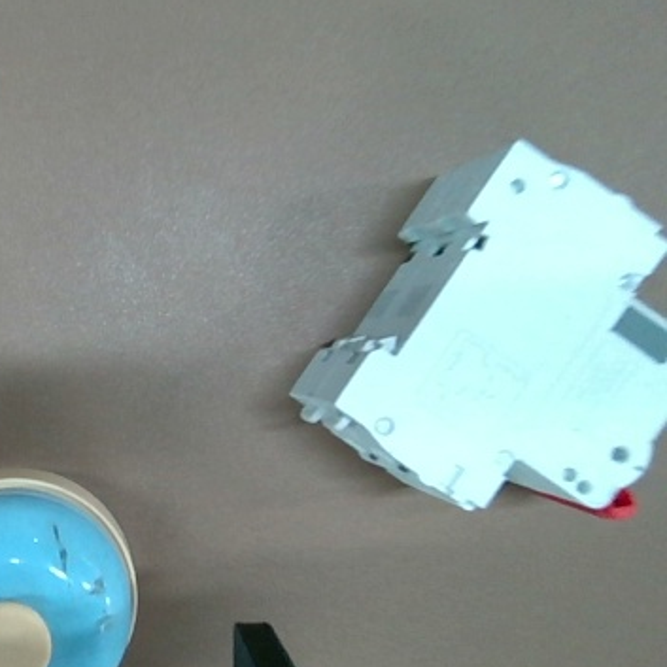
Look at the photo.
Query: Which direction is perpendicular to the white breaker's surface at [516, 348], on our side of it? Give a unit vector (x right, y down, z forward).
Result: [0.34, -0.01, -0.94]
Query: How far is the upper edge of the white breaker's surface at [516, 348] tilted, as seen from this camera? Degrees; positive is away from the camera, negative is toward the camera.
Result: -1
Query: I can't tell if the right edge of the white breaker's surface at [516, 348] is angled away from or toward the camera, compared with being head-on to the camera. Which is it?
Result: Away from the camera
